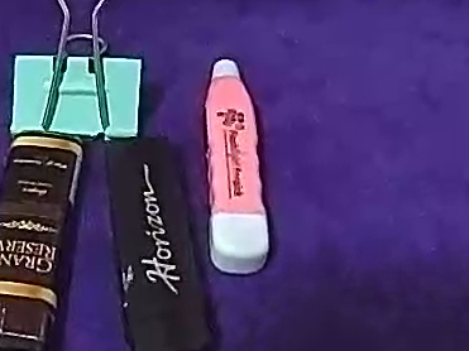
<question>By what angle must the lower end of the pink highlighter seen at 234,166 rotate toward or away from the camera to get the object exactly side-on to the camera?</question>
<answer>Turn it away from the camera by 45 deg</answer>
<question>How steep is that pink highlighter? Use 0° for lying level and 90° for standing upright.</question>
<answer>1 deg</answer>
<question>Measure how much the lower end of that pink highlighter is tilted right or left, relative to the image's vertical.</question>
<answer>Right by 5 deg</answer>
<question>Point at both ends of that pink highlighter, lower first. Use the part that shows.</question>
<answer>243,275 and 225,58</answer>
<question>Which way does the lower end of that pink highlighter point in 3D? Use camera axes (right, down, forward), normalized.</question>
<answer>[0.06, 0.72, -0.69]</answer>
